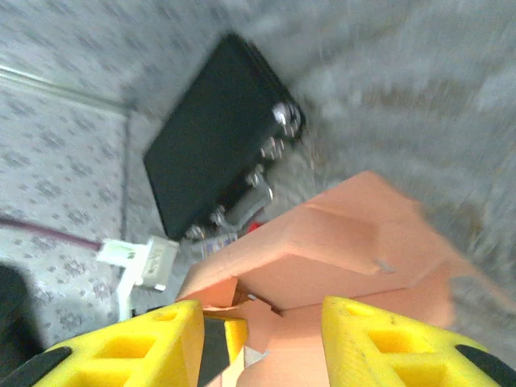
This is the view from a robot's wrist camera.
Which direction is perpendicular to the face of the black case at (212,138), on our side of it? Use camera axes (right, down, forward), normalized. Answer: (-0.68, -0.10, -0.73)
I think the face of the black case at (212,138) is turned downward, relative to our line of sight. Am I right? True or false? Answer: False.
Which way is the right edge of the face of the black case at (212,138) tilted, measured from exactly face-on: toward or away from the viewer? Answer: Toward the viewer.
